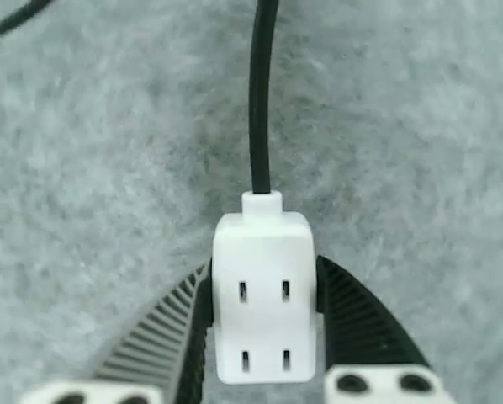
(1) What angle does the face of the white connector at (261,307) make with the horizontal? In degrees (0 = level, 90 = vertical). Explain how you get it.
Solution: Normal (right, down, forward): [-0.04, 0.13, -0.99]
Up: [-0.02, 0.14, -0.99]
Result: 1°
